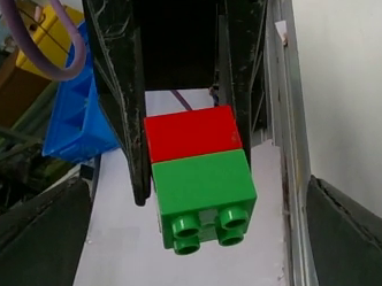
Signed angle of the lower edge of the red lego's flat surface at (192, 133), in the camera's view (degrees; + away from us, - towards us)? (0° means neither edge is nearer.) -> -29
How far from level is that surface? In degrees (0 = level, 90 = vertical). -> 55 degrees
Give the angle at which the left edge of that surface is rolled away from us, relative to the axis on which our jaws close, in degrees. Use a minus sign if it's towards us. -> -5
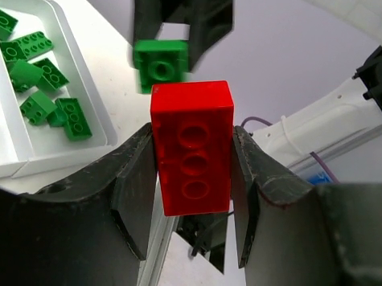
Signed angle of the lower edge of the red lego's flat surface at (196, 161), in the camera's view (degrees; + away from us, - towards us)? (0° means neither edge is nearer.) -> 43
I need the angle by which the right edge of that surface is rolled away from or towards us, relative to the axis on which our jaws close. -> Away by 5 degrees
